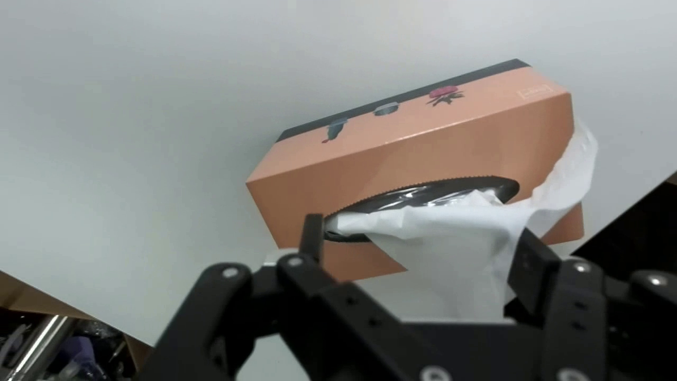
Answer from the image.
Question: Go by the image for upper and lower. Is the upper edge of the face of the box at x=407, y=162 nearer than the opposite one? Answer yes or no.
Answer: yes

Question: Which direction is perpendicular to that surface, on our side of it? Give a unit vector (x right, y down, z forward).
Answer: x=-0.13, y=0.44, z=-0.89

